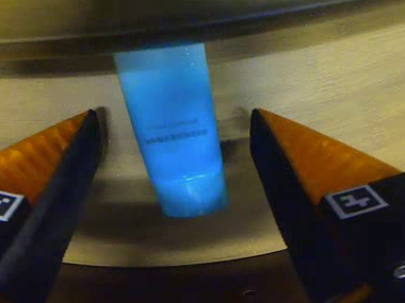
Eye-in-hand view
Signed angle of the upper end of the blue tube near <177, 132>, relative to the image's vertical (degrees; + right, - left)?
-13
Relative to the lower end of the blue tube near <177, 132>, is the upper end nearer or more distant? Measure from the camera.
Nearer.
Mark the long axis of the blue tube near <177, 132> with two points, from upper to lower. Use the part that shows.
<158, 47> and <198, 215>
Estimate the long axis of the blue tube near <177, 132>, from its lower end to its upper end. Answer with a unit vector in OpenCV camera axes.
[-0.17, -0.88, -0.45]
